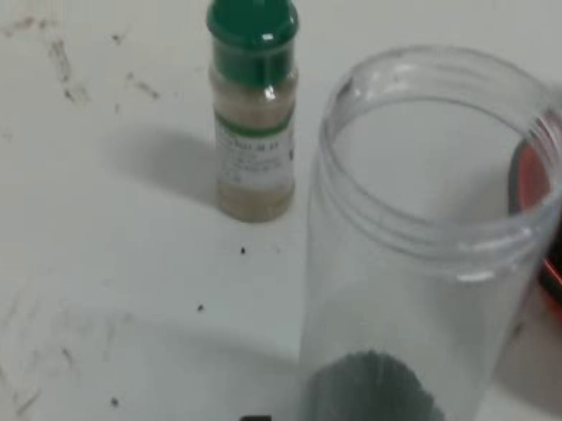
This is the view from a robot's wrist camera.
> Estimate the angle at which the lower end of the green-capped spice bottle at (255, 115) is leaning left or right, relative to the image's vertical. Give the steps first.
Ends: lower (257, 221); upper (253, 0)
Result: 1 deg right
